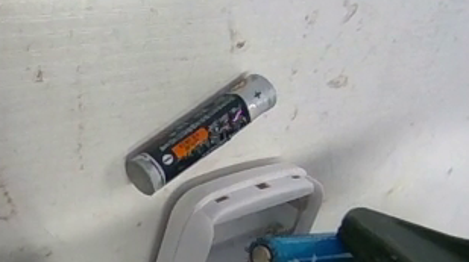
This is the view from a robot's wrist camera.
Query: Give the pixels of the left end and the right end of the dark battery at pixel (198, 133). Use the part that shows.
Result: (129, 179) and (271, 84)
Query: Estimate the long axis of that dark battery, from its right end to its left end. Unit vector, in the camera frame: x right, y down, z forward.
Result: [-0.69, 0.48, -0.53]
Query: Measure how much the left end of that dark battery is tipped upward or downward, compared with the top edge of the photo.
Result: 34 deg downward
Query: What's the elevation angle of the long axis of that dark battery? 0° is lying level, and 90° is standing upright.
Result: 2 deg
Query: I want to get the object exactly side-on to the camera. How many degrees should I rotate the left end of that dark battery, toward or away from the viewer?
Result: turn it 30 deg away from the viewer
